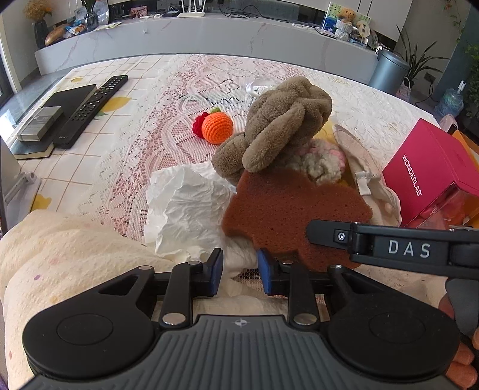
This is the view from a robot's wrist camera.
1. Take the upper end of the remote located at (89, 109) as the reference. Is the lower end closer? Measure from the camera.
yes
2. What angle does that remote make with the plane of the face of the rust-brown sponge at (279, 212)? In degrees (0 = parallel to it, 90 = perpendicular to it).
11 degrees
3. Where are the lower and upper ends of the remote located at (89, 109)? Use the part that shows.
(57, 148) and (125, 74)
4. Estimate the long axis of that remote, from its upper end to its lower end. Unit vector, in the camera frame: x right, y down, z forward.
(-0.13, 0.81, -0.57)
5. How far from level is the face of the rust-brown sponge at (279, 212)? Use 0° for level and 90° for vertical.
12 degrees
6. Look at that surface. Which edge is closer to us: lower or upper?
lower
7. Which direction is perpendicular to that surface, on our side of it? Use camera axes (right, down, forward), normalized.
(-0.02, -0.41, -0.91)
